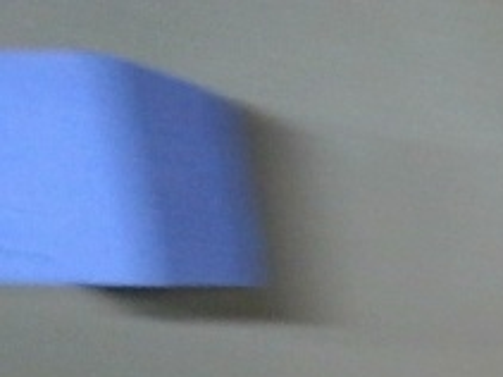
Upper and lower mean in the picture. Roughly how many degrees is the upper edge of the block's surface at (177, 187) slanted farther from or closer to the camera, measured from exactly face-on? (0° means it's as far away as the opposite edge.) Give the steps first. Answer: Normal (right, down, forward): [0.87, -0.07, -0.50]
Result: 8° farther
